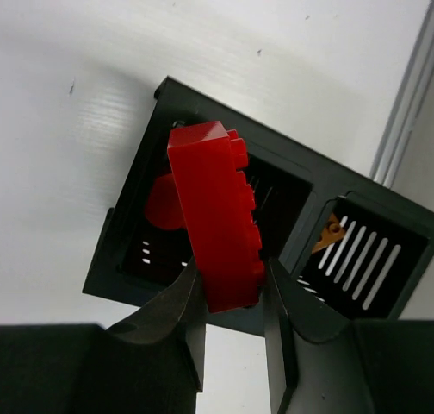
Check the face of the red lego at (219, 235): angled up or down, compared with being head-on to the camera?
down
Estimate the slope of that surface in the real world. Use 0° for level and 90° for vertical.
12 deg
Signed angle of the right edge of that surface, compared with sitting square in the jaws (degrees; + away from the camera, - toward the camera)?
4
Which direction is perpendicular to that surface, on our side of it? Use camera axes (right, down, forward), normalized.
x=0.01, y=0.28, z=-0.96
